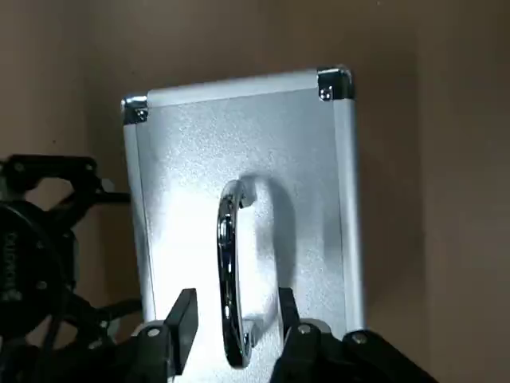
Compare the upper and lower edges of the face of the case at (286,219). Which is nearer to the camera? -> upper
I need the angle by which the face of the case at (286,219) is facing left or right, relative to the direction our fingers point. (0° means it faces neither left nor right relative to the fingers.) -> left by 6 degrees
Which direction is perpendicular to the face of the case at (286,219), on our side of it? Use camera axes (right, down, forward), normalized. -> (-0.12, 0.09, -0.99)
